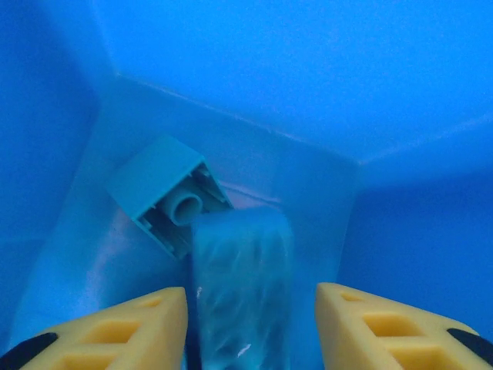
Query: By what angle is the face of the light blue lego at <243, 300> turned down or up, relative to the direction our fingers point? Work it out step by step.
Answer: Normal (right, down, forward): (0.17, 0.04, -0.99)
Fingers: (0.00, -0.42, 0.91)
Result: Up by 23°.
